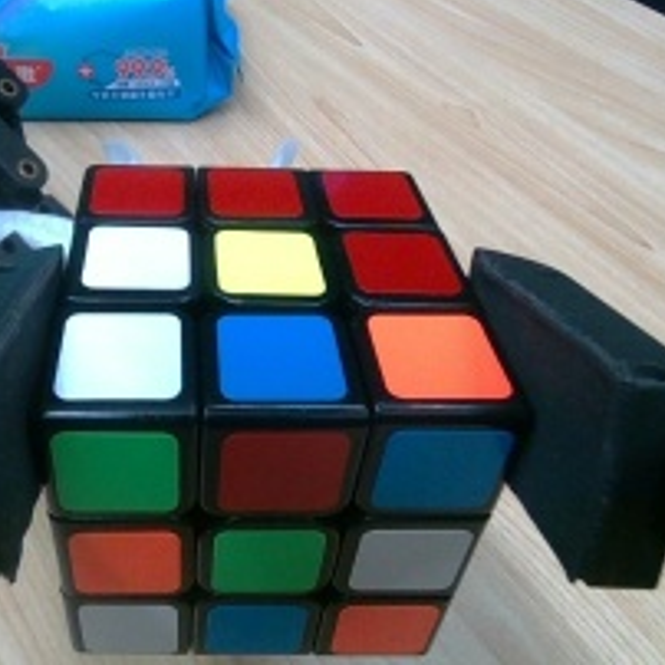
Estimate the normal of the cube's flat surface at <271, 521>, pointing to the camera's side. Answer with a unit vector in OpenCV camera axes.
x=0.18, y=0.64, z=-0.74
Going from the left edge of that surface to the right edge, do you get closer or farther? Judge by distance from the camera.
farther
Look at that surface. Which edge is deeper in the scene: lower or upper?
the lower edge
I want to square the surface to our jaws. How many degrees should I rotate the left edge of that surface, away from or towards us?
turn it 2 degrees away from us
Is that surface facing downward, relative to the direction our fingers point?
yes
